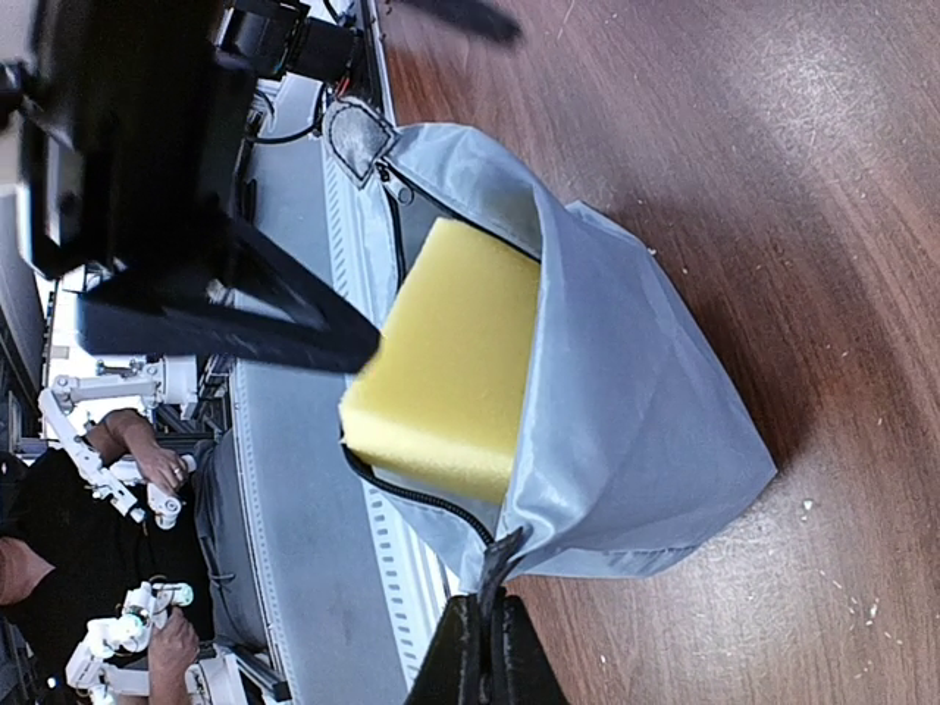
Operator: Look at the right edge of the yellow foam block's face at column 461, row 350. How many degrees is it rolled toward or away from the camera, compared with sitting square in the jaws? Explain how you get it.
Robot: Normal (right, down, forward): (0.01, -0.47, -0.88)
Line between the fingertips: (1.00, -0.02, -0.03)
Result: 3° away
